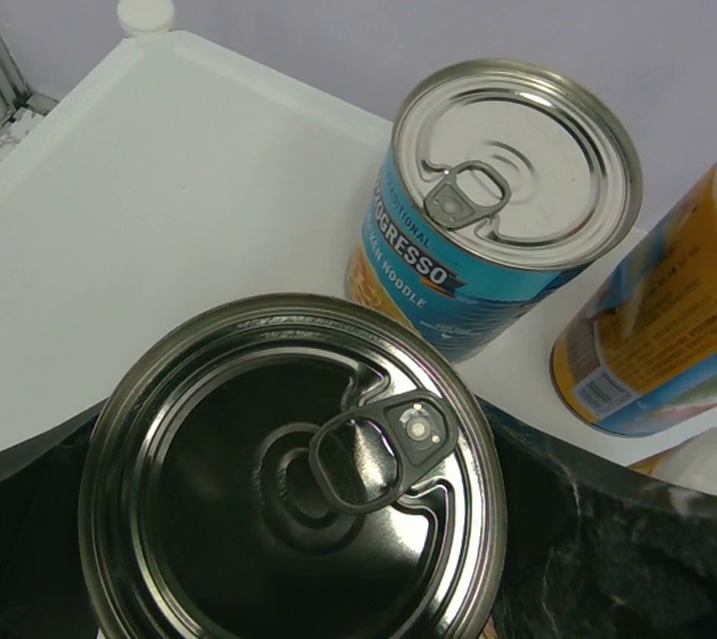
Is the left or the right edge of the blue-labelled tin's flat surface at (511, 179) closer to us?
Left.
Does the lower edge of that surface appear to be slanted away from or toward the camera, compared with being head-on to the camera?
Toward.
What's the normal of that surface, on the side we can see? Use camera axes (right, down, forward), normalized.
x=0.14, y=-0.33, z=-0.93
